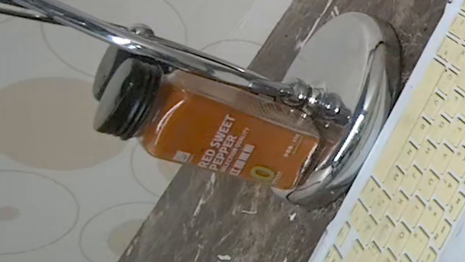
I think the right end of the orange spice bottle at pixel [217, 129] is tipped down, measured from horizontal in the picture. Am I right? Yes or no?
yes
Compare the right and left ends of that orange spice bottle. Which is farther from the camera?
the right end
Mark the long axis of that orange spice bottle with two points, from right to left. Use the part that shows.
[312, 160] and [101, 92]
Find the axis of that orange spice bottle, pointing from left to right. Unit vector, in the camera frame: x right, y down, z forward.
(0.90, 0.35, 0.25)
